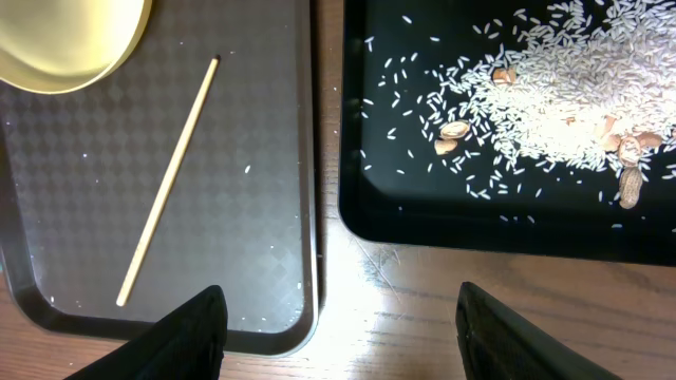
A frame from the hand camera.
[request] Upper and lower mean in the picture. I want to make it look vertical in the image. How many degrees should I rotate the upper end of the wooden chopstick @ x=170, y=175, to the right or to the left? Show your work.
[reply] Ends: upper x=217, y=55; lower x=119, y=305
Result: turn it 21° left
